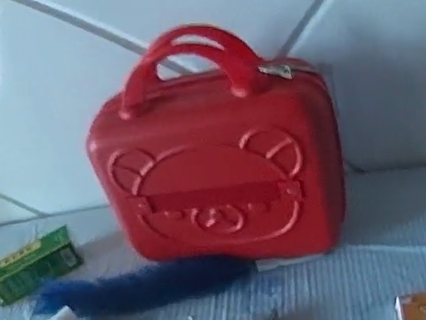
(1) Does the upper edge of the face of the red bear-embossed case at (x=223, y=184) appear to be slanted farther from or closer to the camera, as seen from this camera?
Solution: Closer to the camera.
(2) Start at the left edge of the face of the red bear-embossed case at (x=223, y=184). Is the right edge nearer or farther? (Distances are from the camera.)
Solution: Nearer.
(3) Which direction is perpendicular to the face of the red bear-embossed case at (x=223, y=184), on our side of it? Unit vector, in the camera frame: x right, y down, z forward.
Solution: (-0.16, 0.52, -0.84)
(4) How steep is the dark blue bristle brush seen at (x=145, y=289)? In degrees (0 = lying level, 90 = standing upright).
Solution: 2 deg.
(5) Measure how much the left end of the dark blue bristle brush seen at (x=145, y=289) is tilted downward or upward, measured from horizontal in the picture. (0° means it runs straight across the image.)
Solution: 10 deg downward.
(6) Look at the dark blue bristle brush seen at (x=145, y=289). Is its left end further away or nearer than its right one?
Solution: Further away.
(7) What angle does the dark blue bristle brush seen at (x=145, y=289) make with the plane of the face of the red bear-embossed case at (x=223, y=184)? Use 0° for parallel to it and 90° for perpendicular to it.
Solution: 12 deg.
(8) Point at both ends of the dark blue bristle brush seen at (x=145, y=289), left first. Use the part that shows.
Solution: (x=32, y=309) and (x=257, y=268)
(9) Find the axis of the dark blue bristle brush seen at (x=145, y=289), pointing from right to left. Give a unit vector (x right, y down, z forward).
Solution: (-0.97, 0.23, 0.09)
